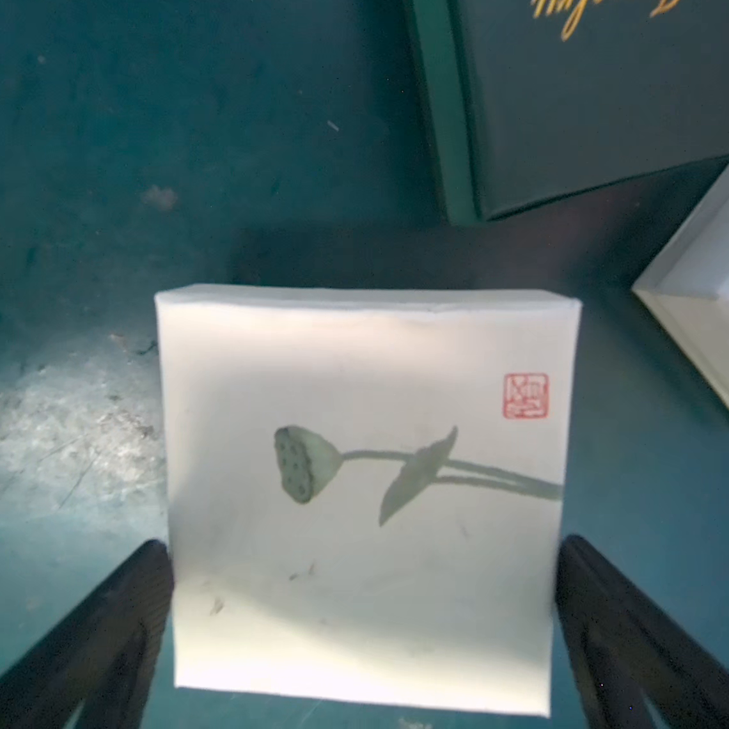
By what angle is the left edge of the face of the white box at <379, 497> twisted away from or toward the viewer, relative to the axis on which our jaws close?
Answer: 0°
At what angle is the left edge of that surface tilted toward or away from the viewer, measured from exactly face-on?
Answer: 3° toward the viewer
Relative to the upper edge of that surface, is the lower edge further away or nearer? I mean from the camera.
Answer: Further away
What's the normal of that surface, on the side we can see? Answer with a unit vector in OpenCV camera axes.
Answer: (0.02, 0.17, -0.99)
